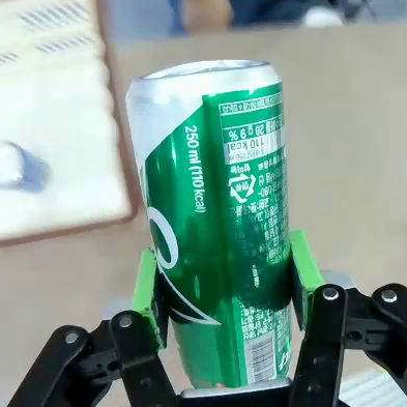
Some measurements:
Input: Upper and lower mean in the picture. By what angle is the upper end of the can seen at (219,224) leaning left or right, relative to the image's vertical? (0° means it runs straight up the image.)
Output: left by 6°
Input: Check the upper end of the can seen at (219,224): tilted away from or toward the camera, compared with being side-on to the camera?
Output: toward
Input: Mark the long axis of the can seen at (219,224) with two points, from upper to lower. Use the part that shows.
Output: (201,62) and (237,386)
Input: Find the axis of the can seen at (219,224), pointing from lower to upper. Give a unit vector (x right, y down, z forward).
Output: [-0.11, -0.92, -0.37]
